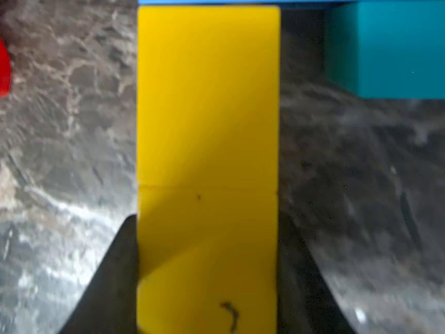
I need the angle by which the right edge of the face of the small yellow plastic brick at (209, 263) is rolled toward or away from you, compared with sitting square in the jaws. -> 4° toward me
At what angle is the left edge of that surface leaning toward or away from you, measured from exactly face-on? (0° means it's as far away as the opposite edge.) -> 4° away from me
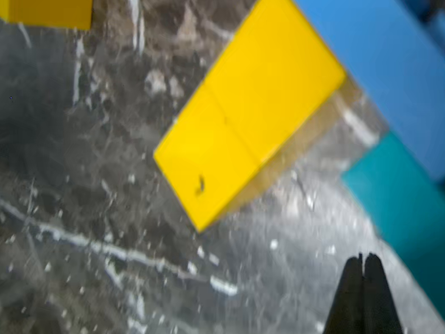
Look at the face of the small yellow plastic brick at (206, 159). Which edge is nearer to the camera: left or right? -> the right edge
